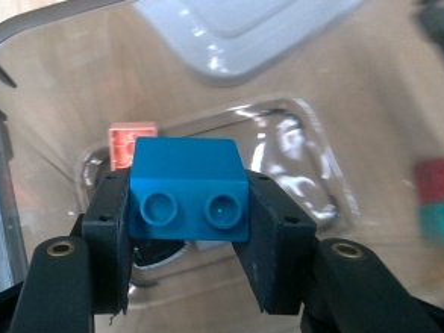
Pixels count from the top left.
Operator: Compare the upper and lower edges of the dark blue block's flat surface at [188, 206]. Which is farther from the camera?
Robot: lower
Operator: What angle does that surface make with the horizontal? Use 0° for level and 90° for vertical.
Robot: 22 degrees
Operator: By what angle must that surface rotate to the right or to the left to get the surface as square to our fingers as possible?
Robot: turn it right by 4 degrees
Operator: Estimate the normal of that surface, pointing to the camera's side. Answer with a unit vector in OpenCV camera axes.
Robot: (0.15, 0.08, -0.98)
